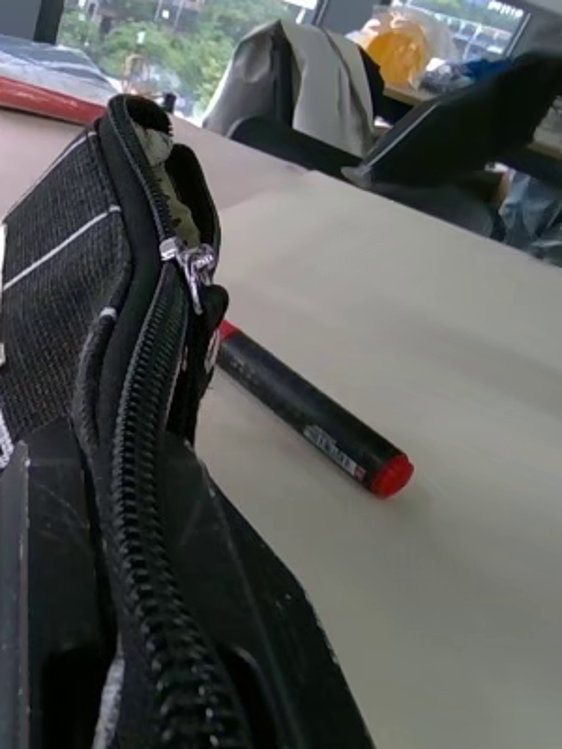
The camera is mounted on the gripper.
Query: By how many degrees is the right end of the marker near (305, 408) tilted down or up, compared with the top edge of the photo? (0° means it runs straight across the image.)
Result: down by 39°
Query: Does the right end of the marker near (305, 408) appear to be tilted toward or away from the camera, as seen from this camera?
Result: toward
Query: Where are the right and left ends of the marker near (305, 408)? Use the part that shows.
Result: (403, 487) and (213, 334)
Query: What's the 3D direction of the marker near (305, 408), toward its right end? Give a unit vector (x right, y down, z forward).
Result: [0.66, 0.55, -0.50]
